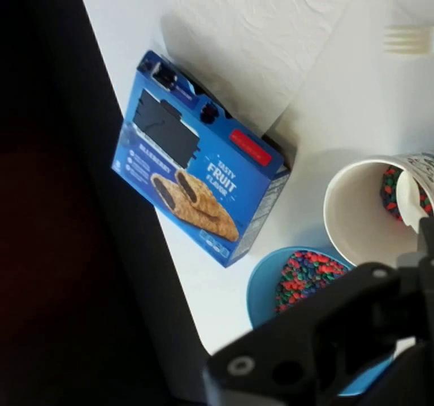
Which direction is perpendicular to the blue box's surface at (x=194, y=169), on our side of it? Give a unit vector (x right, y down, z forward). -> (-0.65, 0.31, -0.69)
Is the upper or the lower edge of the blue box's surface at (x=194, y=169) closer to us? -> The upper edge
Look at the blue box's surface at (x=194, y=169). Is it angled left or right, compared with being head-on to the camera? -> Left
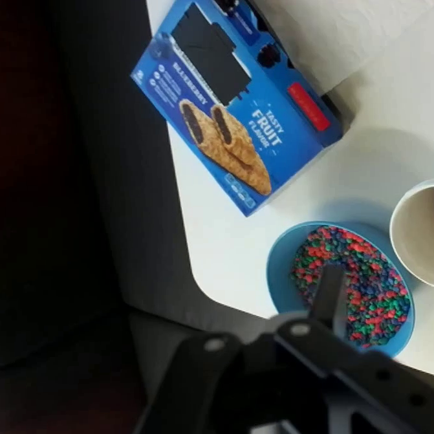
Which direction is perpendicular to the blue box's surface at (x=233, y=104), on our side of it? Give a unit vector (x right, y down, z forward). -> (-0.63, 0.39, -0.67)
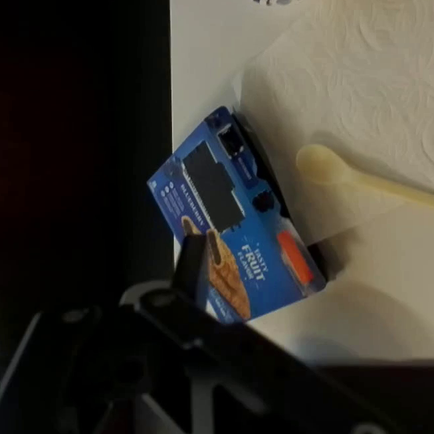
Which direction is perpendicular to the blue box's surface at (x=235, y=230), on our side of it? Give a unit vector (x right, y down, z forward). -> (-0.71, 0.30, -0.63)
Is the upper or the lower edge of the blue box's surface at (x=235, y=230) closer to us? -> The upper edge
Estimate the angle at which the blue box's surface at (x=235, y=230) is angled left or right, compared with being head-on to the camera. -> 47° left
